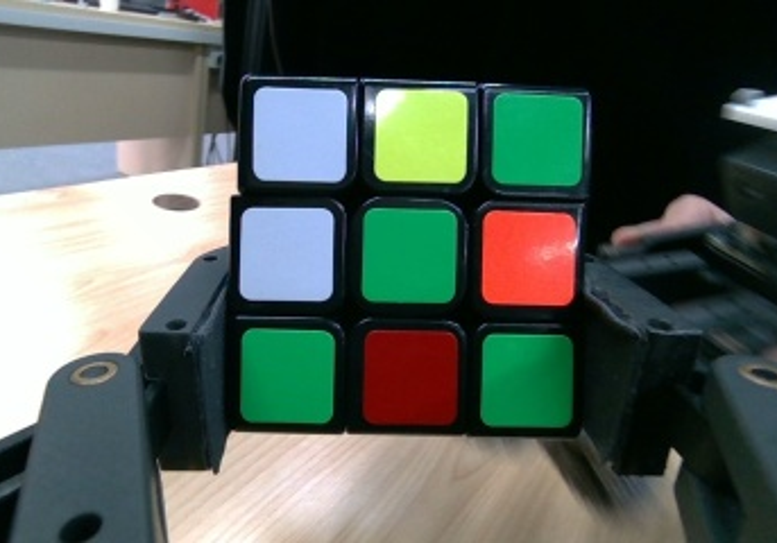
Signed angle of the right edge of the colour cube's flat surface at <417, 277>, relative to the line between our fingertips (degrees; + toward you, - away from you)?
1
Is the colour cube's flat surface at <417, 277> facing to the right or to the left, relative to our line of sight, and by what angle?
Right by 8°.
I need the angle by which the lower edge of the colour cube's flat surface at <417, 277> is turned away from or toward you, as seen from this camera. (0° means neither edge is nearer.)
Away by 3°.
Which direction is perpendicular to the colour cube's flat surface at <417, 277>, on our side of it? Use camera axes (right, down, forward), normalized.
[0.08, 0.04, -1.00]
